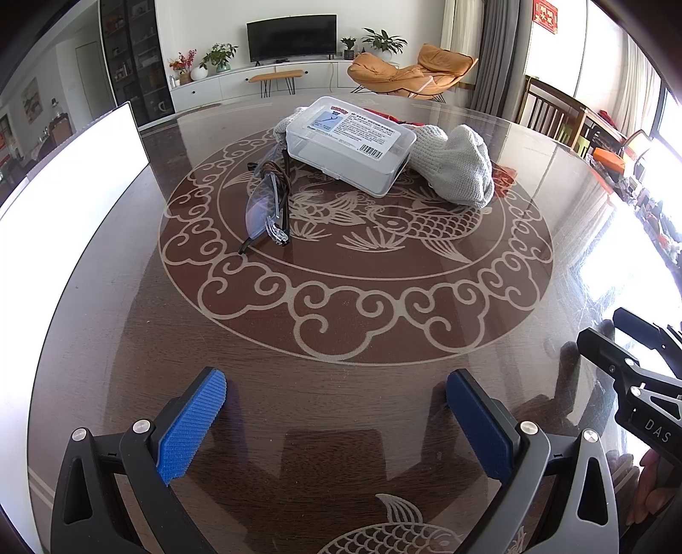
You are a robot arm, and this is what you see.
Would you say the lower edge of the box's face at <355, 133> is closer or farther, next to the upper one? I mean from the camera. closer
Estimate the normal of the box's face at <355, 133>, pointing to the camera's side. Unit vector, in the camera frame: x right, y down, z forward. [0.05, -0.25, -0.97]
